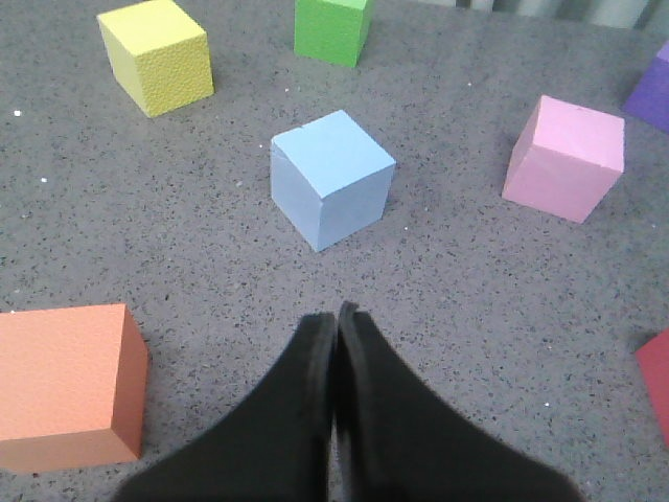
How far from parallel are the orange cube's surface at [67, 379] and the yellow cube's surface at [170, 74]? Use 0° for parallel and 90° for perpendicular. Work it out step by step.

Normal (right, down, forward): [0.12, -0.57, -0.81]
Other normal: [0.62, 0.68, -0.38]
Result: 90 degrees

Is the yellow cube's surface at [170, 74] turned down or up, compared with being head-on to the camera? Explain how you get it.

Normal (right, down, forward): [0.62, 0.68, -0.38]
Result: down

